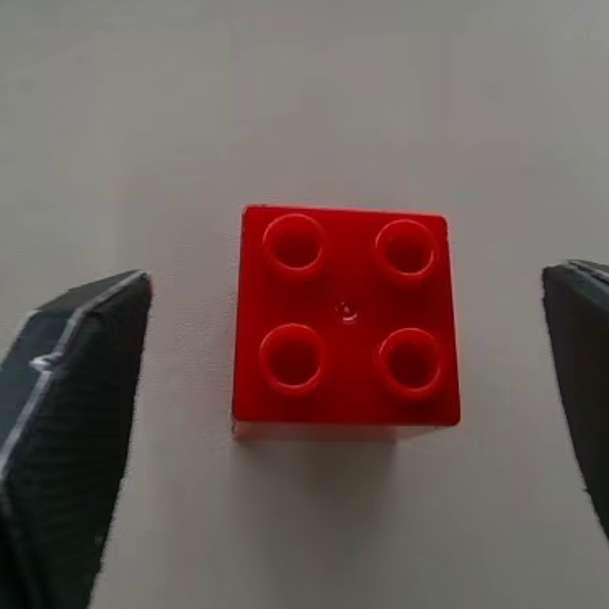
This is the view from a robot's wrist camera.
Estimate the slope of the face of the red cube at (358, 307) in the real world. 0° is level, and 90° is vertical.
3 deg.
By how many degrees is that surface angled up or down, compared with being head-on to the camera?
Up by 14 deg.
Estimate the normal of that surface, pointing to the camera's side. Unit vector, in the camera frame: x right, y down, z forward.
[0.06, -0.25, -0.97]
